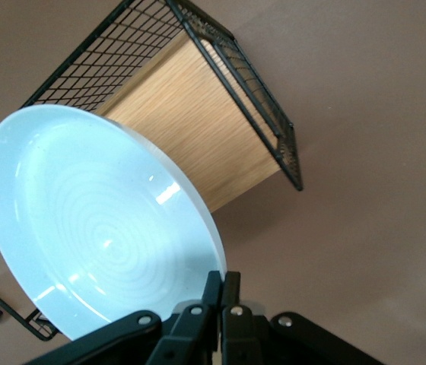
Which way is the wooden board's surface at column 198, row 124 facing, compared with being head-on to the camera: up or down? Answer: down
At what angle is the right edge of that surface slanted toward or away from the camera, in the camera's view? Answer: 16° toward
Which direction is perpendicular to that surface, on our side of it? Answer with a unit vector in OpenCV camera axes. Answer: (-0.23, 0.35, -0.91)
